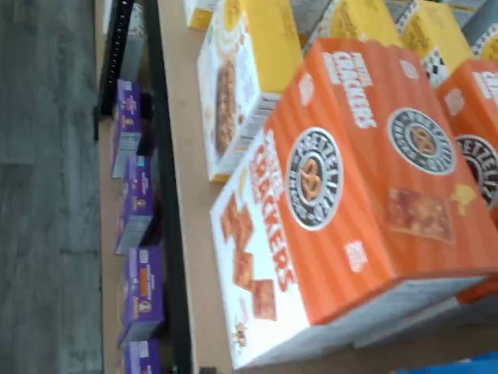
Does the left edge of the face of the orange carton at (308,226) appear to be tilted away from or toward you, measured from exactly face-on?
away

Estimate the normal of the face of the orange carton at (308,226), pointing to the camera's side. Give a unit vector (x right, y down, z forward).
x=-0.92, y=-0.02, z=-0.40

